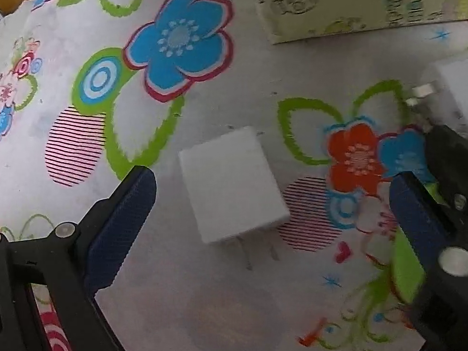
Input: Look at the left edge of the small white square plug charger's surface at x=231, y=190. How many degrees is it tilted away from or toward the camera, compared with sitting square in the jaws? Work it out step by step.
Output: Normal (right, down, forward): x=-0.20, y=-0.23, z=-0.95
Line between the fingertips: x=0.99, y=0.02, z=-0.11
Result: away by 6 degrees
